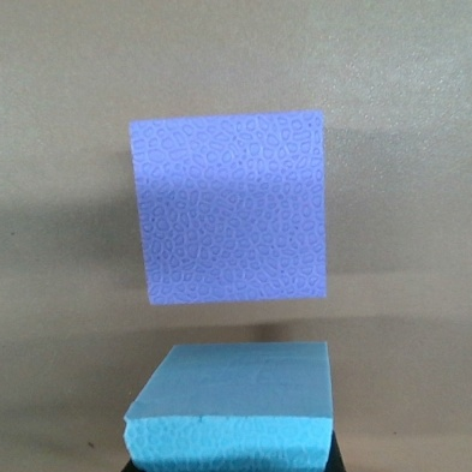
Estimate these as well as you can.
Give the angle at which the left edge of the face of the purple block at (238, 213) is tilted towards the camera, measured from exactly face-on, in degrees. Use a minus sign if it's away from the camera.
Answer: -6
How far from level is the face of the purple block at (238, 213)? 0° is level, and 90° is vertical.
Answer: 6°
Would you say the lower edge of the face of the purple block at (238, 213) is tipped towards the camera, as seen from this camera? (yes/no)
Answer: no
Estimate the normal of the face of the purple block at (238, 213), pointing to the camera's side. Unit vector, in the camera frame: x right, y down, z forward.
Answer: (-0.11, 0.25, -0.96)
